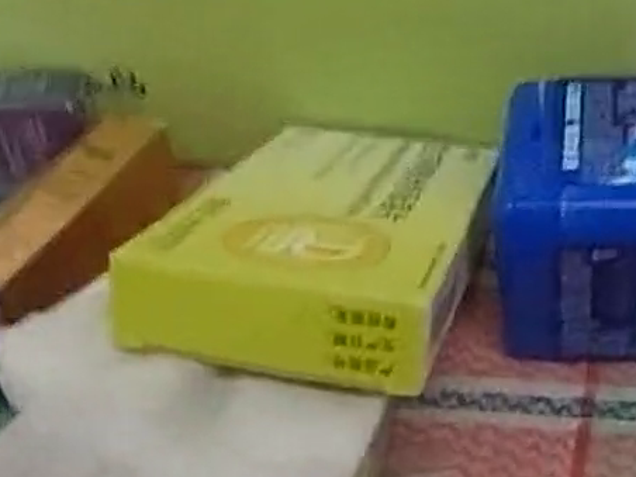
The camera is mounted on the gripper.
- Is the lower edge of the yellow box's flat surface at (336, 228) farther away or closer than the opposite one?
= Closer.
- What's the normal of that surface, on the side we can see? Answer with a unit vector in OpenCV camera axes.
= (0.00, -0.93, -0.37)
